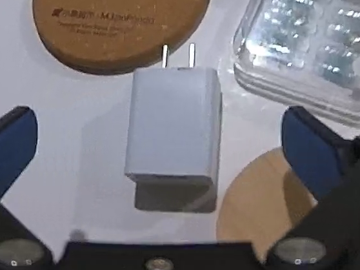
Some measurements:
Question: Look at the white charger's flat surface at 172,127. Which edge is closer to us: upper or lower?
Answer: Lower

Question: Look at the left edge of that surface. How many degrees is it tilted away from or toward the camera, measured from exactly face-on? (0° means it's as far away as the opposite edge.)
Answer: 12° away

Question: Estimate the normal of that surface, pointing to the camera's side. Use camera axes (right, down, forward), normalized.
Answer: x=-0.19, y=-0.29, z=-0.94

